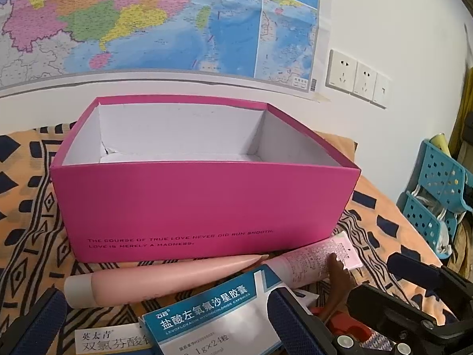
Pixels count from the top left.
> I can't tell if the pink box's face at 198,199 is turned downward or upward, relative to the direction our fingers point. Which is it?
Downward
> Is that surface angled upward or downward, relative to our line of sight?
Downward
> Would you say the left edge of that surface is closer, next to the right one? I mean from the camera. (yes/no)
Yes
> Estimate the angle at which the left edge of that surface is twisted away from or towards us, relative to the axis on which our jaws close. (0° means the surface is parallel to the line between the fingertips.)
6° towards us
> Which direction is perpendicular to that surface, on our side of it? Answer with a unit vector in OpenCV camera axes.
(0.32, 0.53, -0.78)
